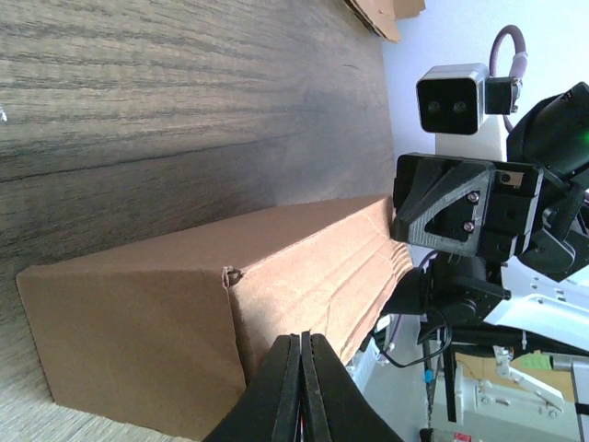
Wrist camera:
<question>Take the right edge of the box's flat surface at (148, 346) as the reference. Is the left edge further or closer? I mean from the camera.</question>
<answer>further</answer>
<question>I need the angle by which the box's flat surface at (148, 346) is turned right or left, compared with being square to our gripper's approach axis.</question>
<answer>left by 26°</answer>
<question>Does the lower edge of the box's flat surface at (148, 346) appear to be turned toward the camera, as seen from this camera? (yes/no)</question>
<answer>no</answer>
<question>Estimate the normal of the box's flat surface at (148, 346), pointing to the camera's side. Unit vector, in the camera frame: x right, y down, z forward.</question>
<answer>x=-0.45, y=0.20, z=-0.87</answer>
